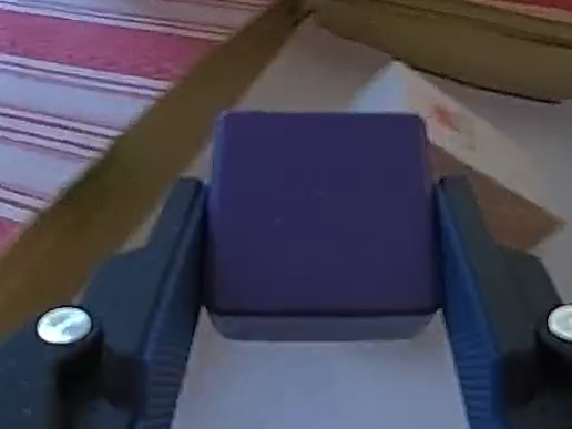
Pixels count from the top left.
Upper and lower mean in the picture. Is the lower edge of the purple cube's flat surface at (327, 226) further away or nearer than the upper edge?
Nearer.
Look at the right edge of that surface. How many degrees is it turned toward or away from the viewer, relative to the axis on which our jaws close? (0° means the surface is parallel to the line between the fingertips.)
0 deg.
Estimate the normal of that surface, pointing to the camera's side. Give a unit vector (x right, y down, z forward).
[-0.03, -0.39, -0.92]
